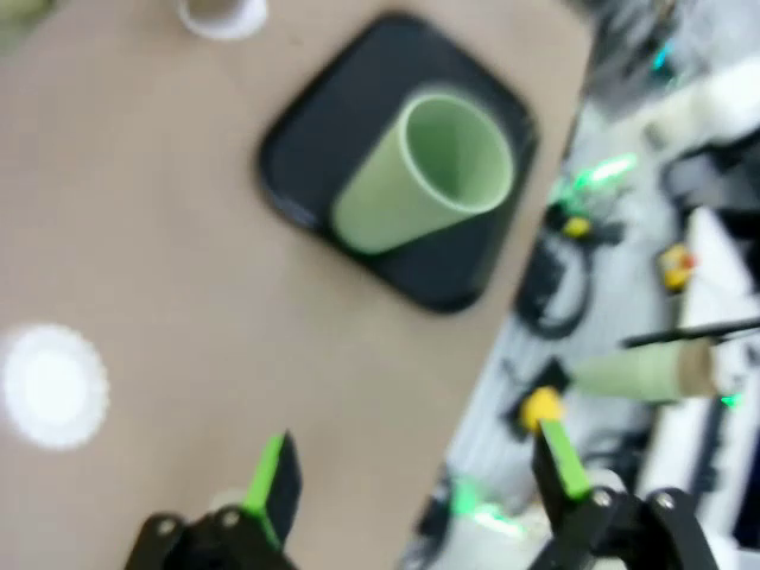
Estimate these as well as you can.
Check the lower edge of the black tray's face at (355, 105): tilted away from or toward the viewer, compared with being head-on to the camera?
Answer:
Toward
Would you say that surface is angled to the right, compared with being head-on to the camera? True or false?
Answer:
True
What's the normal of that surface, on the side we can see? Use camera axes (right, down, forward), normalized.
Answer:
[0.41, -0.18, -0.90]
